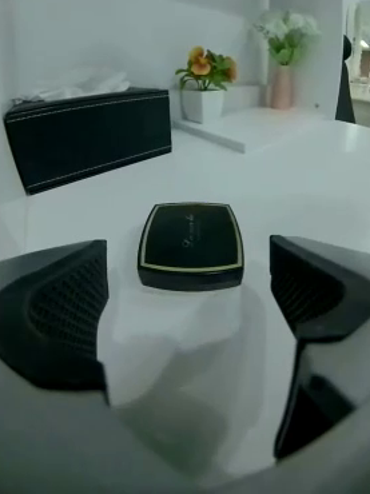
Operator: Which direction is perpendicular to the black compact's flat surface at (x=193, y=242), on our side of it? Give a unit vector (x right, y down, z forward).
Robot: [-0.02, -0.63, -0.77]
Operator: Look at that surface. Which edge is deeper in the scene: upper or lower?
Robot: Upper.
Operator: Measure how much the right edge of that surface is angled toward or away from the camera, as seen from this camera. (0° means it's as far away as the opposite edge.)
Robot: 0 degrees.
